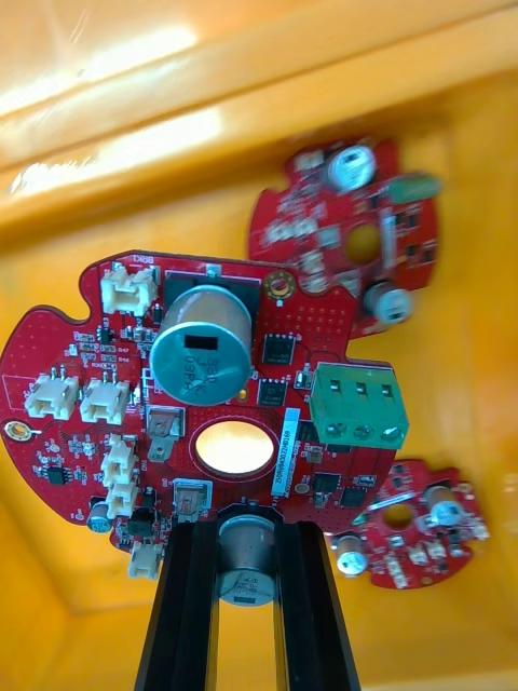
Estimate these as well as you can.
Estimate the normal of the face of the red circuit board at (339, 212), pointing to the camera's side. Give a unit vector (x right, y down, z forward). (0.14, 0.40, -0.91)
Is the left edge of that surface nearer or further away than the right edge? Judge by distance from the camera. nearer
